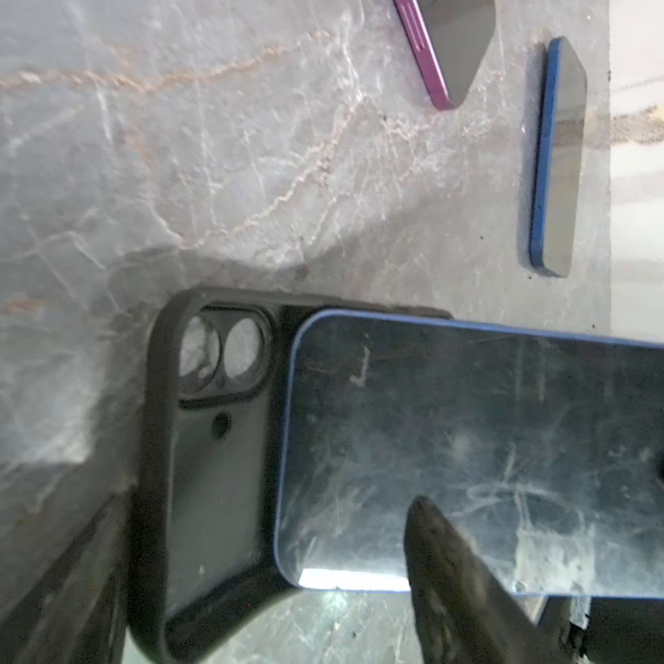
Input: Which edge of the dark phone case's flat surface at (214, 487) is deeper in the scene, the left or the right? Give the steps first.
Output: Normal (right, down, forward): x=0.81, y=0.12, z=-0.57
Result: the right edge
